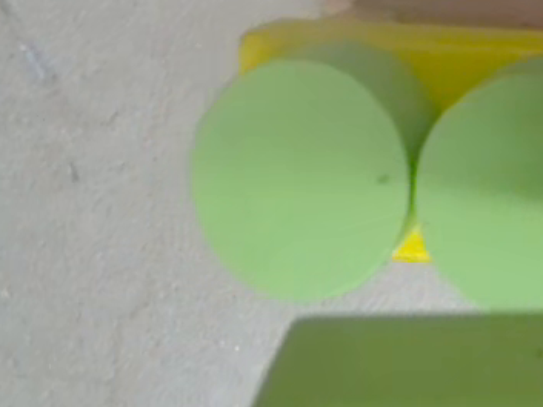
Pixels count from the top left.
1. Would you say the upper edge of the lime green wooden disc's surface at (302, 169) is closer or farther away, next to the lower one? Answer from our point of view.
Closer.
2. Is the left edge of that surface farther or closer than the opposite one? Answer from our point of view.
Farther.
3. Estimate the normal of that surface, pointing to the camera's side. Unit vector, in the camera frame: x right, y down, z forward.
x=-0.42, y=0.27, z=-0.87
